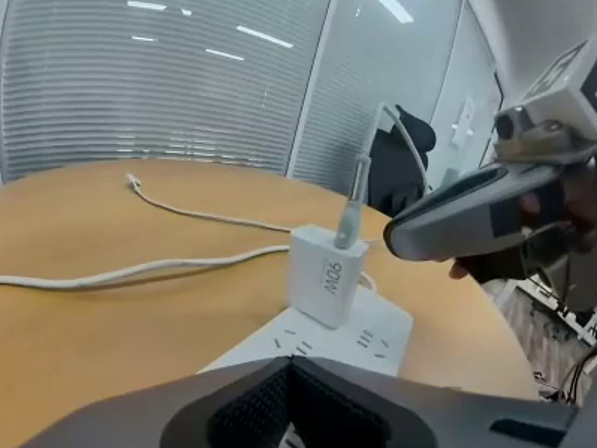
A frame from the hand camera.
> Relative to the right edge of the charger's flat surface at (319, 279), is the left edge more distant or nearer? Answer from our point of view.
More distant
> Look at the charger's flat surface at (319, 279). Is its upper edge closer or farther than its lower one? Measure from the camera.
Closer
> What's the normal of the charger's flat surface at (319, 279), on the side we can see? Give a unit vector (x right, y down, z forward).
(-0.55, 0.20, -0.81)
